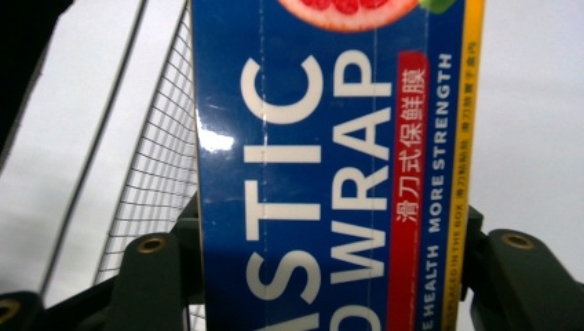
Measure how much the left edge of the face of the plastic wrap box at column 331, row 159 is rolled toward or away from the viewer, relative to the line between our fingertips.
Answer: Away by 2°
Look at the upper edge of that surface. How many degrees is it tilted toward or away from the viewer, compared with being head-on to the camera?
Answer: Toward by 8°
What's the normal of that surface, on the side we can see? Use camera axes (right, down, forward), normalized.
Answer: [-0.02, 0.15, -0.99]
